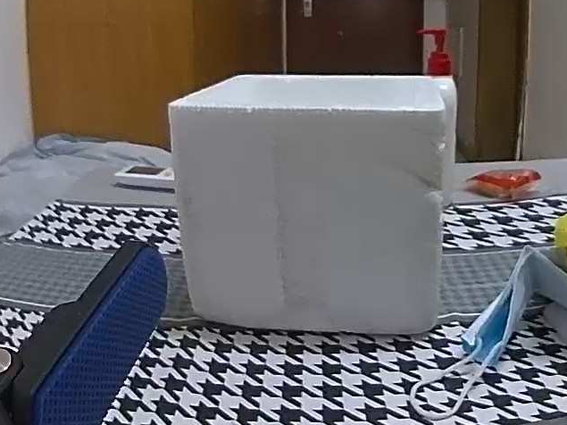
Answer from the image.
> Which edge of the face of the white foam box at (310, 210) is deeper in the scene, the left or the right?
left
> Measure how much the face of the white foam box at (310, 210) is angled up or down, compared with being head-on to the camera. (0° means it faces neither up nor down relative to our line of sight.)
down by 21 degrees
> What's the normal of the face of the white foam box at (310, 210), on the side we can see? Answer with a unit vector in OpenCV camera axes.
(-0.19, 0.36, -0.91)
